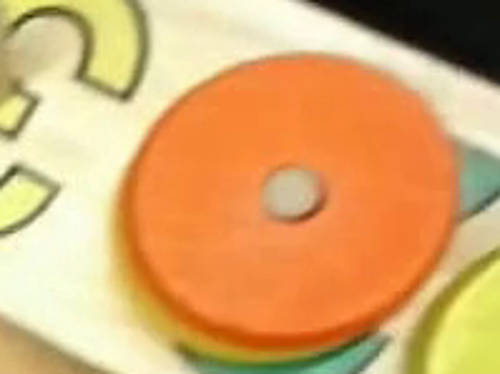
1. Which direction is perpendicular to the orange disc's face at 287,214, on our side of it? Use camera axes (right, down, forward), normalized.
(0.09, -0.18, -0.98)
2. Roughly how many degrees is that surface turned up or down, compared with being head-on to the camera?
10 deg up.
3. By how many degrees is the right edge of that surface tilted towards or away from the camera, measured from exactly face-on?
6 deg away from the camera.
